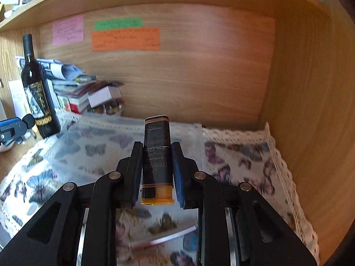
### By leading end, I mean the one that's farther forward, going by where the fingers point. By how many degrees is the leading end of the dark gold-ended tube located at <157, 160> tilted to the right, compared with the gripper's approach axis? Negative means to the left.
0

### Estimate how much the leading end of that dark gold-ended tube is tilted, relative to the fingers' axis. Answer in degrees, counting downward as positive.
-31

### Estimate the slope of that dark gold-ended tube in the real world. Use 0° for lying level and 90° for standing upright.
17°

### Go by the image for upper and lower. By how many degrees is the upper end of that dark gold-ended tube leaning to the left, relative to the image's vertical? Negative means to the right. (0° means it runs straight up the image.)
0

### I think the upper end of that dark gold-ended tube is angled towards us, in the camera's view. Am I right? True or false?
false

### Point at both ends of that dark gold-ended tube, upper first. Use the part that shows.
<157, 115> and <158, 205>

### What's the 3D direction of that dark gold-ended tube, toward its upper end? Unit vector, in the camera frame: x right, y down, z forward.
[-0.09, -0.82, 0.57]

